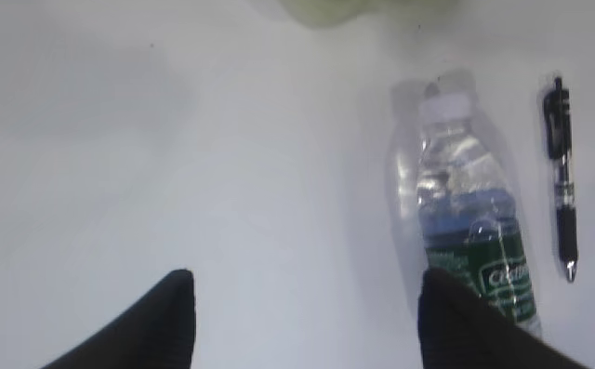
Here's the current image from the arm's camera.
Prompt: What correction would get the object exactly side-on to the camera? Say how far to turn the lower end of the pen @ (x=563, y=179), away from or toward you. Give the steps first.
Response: Ends: lower (x=572, y=282); upper (x=554, y=78)
Axis, upper to lower (right, down, forward): (0.10, 0.99, 0.03)
Result: Turn it 4° toward me.

